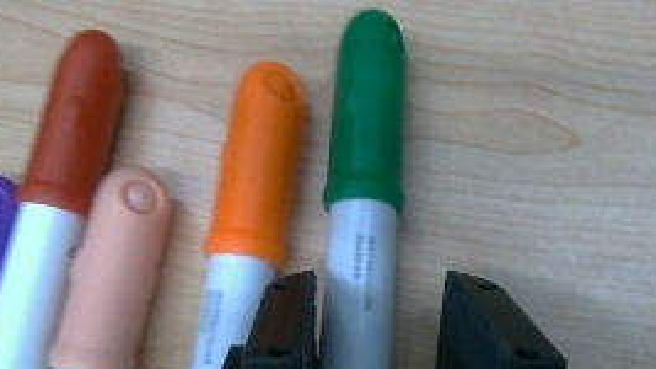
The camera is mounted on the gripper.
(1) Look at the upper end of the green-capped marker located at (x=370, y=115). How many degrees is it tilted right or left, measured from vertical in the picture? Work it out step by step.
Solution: Ends: upper (x=376, y=11); lower (x=365, y=209)
Result: 3 deg right
